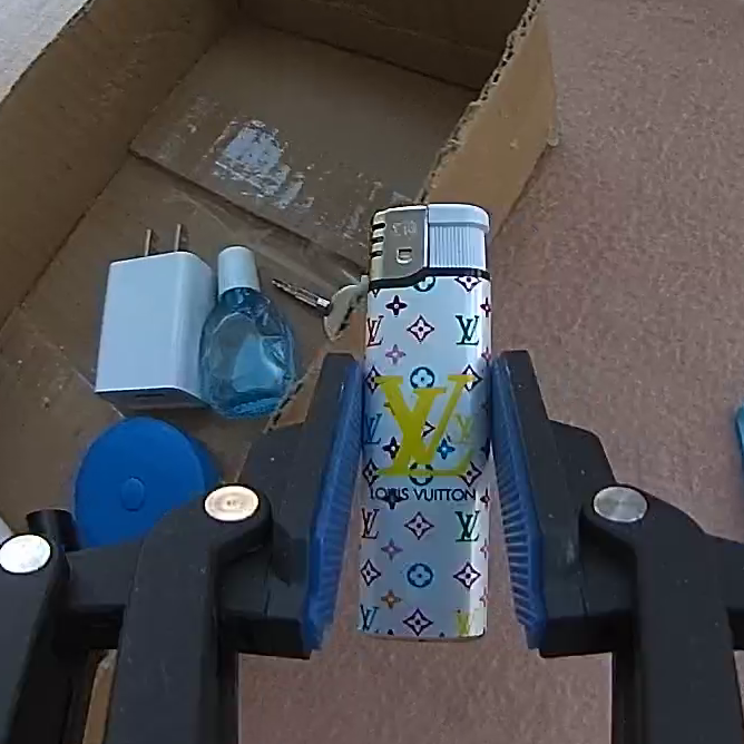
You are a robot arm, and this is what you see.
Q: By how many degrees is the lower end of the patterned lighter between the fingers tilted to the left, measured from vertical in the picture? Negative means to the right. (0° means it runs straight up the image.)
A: 1
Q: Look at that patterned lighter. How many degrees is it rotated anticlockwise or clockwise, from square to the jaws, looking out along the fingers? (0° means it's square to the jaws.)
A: Clockwise by 1 deg
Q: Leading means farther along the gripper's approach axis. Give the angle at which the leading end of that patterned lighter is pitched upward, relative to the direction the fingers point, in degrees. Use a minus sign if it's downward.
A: 56
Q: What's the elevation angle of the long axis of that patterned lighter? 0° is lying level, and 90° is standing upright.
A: 12 deg
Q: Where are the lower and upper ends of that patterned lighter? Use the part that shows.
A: (421, 639) and (426, 205)
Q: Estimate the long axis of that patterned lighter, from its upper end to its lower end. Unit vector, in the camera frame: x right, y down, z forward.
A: (-0.03, 1.00, -0.08)
